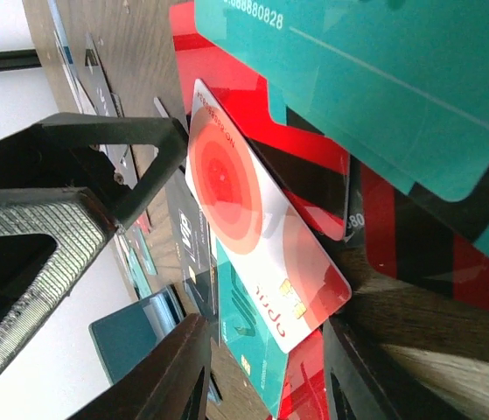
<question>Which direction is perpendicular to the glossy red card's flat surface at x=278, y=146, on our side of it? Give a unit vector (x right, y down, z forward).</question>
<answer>[-0.85, 0.35, -0.39]</answer>
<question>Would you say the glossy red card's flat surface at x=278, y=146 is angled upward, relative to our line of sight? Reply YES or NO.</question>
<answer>NO</answer>
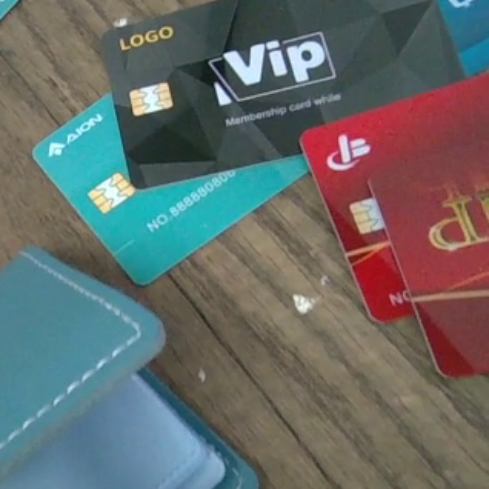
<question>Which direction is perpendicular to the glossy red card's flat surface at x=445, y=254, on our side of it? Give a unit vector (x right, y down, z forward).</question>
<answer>[0.12, -0.38, -0.92]</answer>
